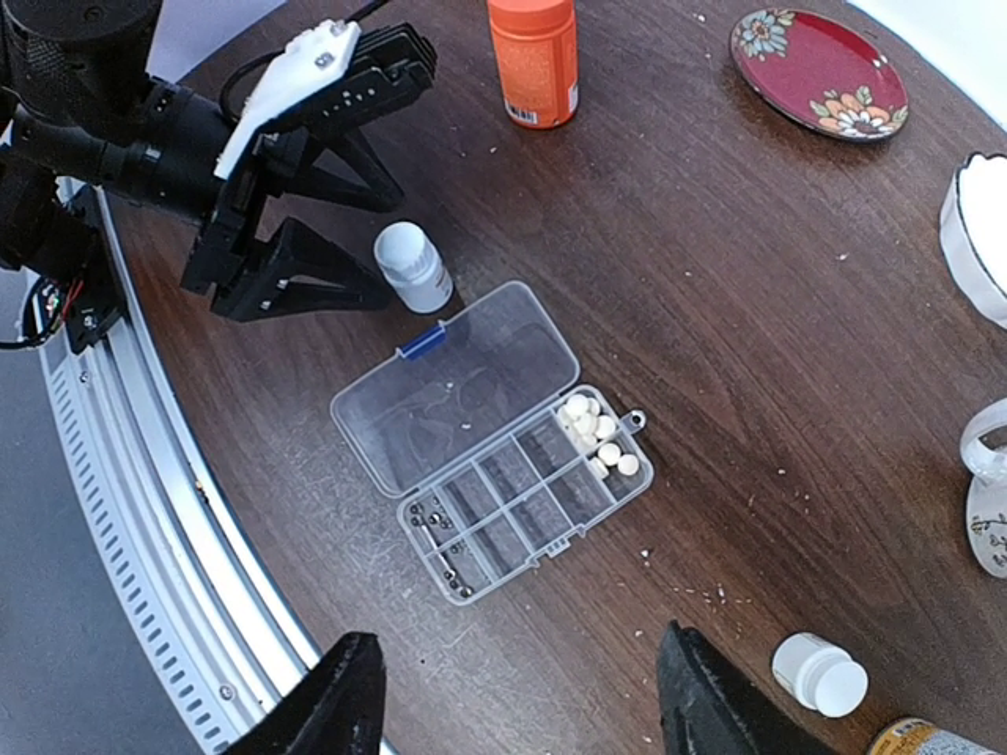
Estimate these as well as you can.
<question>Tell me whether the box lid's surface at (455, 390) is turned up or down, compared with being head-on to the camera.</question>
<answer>up</answer>
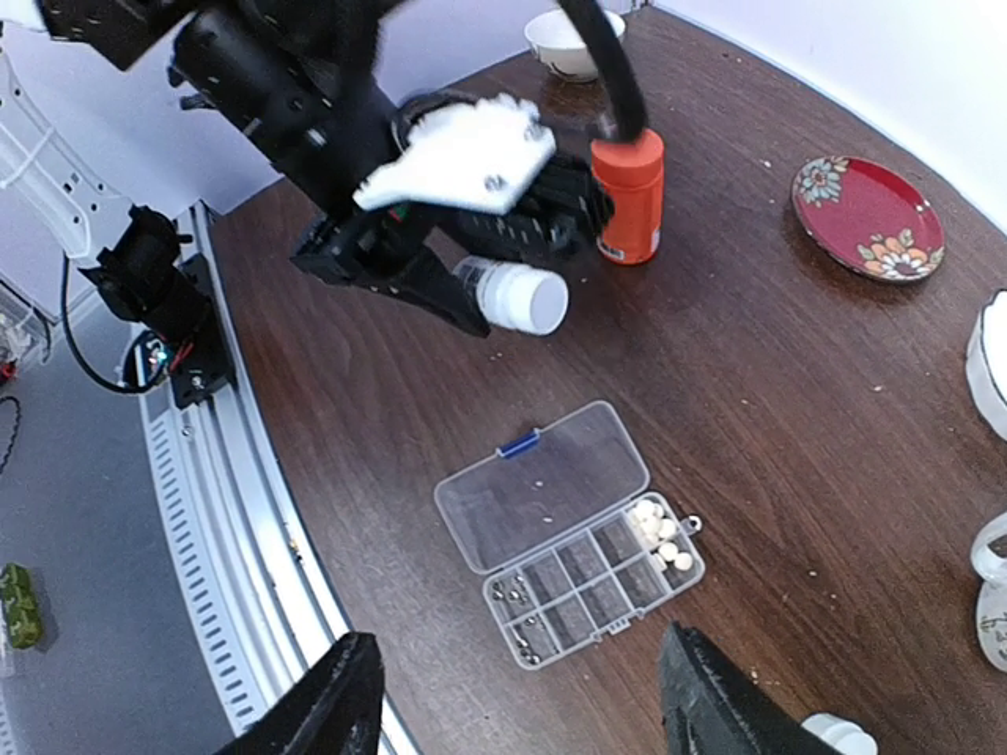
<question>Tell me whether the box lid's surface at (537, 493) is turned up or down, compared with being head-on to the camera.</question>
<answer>up</answer>
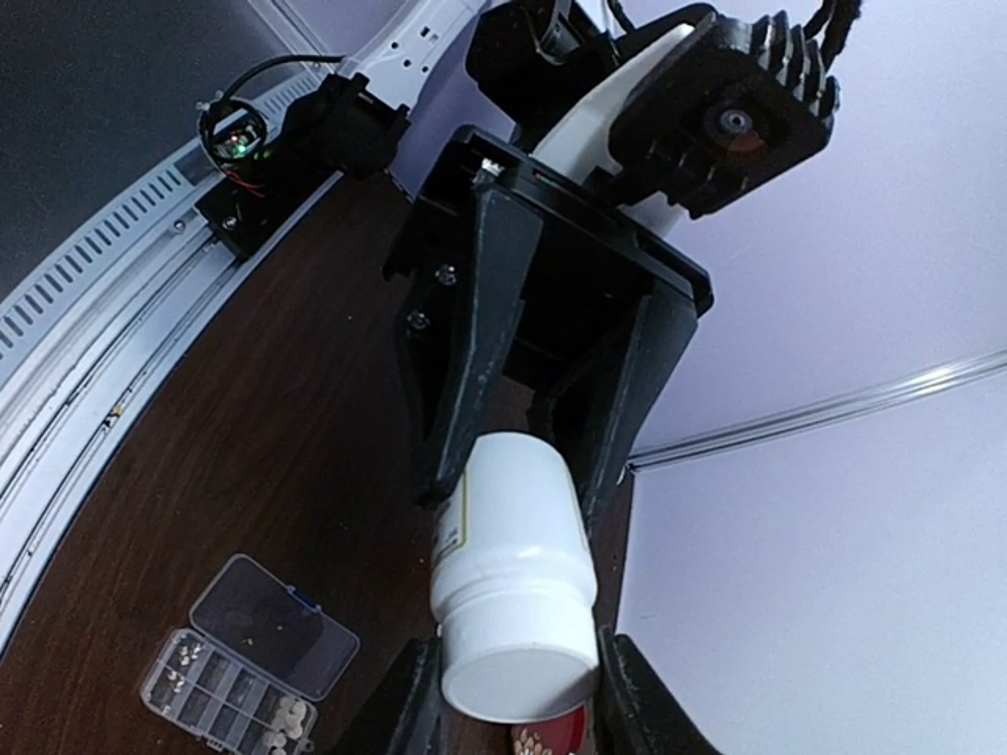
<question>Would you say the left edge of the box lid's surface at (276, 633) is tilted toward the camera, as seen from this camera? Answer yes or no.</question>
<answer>yes</answer>
